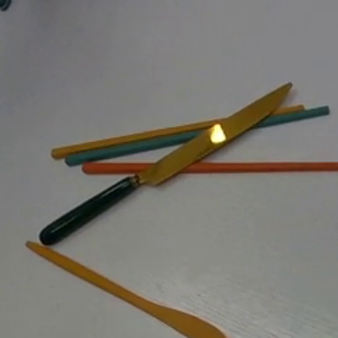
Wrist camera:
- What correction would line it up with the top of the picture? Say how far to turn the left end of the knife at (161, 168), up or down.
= Turn it up by 30 deg
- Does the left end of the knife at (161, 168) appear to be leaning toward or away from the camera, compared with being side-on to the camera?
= Away
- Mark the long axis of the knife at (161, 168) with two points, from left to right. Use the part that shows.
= (39, 239) and (295, 91)
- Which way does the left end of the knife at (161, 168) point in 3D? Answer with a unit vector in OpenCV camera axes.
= x=-0.87, y=0.48, z=0.15
